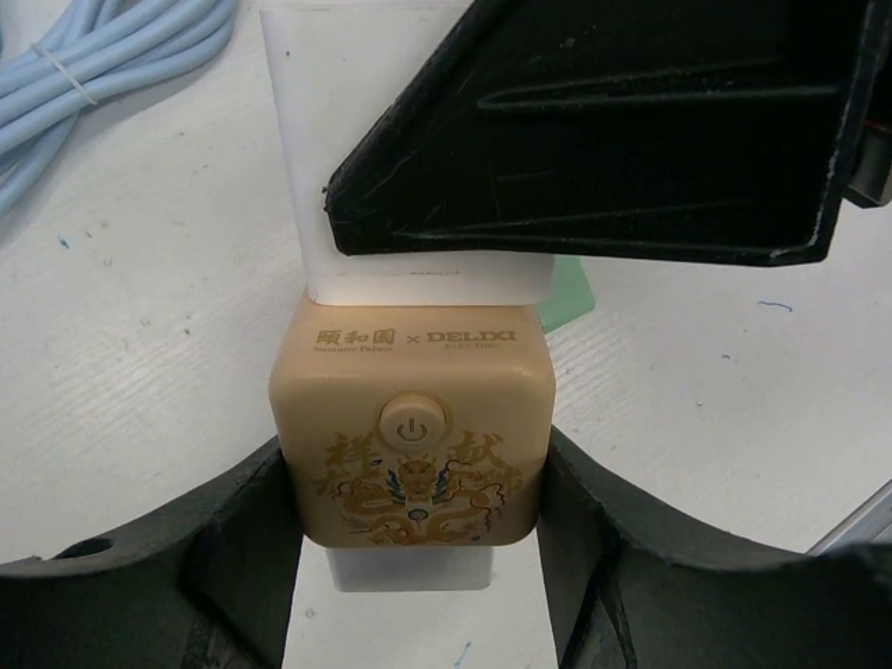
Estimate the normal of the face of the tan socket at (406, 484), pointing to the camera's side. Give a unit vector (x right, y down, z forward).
[0.02, 0.48, -0.88]
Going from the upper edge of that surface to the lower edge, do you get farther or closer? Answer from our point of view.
Farther
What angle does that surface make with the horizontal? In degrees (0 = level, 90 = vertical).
31°
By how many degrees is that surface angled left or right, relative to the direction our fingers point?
1° right
